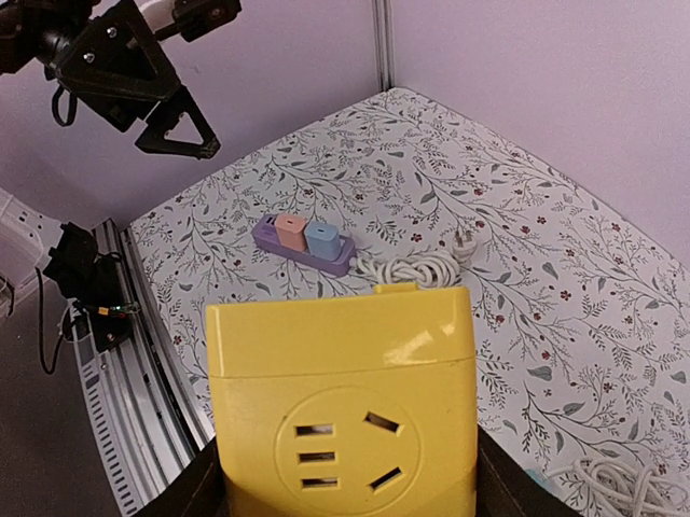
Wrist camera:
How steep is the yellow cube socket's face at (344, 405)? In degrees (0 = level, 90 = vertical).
32 degrees
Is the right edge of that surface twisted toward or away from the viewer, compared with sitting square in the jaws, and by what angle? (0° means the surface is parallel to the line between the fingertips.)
Away by 3 degrees
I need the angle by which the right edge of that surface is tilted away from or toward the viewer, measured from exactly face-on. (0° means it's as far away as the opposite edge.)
Away by 3 degrees
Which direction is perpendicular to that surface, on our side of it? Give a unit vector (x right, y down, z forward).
x=0.05, y=-0.12, z=-0.99
